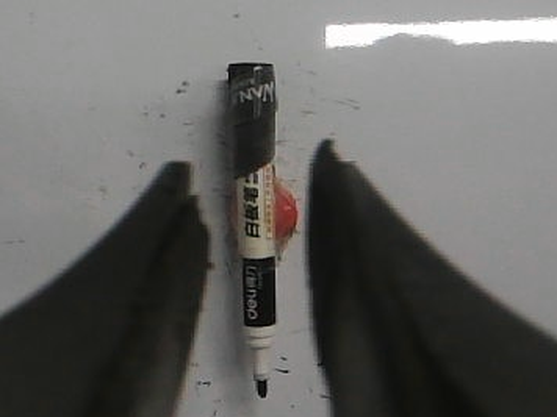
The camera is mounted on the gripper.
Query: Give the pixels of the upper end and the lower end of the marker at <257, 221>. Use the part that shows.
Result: <251, 62> and <263, 397>
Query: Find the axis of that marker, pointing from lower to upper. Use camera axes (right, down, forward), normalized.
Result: [-0.04, -0.98, -0.19]
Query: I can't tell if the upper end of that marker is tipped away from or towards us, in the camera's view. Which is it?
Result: towards
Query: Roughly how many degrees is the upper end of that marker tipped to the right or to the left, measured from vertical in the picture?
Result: left by 2 deg
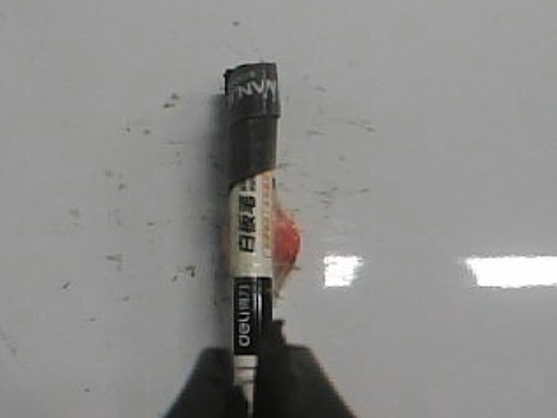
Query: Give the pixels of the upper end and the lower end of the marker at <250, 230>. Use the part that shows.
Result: <251, 63> and <249, 399>
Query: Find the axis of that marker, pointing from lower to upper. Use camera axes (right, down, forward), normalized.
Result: [0.00, -0.98, 0.20]
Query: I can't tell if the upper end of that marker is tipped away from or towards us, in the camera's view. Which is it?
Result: away
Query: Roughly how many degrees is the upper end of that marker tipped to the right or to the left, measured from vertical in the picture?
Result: 0 deg
